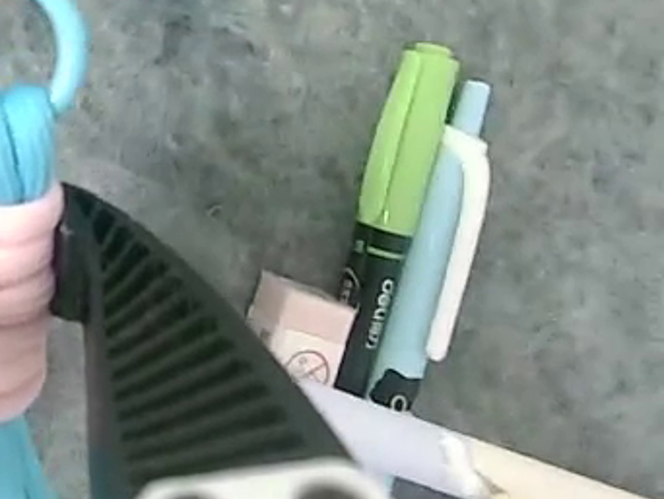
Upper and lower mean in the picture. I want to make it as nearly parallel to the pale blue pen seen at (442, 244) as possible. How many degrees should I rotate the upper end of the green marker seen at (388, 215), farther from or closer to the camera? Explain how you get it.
Ends: upper (427, 43); lower (349, 392)
Axis, lower to upper (right, down, forward): [0.24, -0.96, -0.12]
Other ends: upper (485, 82); lower (399, 411)
Other axis, lower to upper: [0.28, -0.96, -0.04]
Result: turn it farther from the camera by 5°
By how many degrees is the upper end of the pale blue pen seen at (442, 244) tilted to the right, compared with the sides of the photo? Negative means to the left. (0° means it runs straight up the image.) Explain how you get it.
Ends: upper (485, 82); lower (399, 411)
Result: 15
